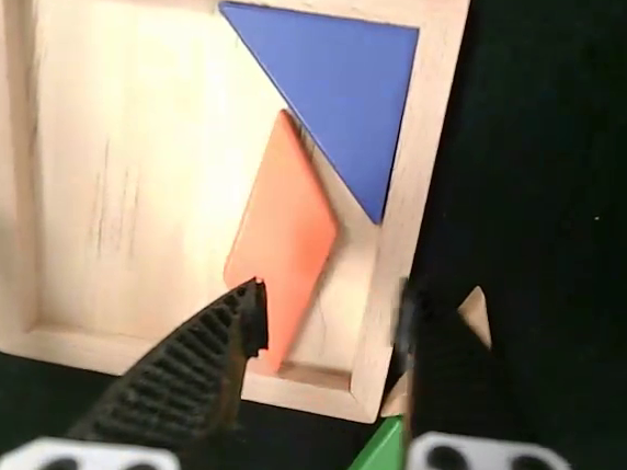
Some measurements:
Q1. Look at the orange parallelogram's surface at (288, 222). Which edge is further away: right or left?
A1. Left.

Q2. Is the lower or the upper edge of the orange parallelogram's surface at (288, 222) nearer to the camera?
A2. Upper.

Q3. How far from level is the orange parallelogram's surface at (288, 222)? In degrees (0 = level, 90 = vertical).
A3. 5 degrees.

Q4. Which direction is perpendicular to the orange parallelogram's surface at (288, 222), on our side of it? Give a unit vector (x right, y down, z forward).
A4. (-0.19, 0.32, -0.93)

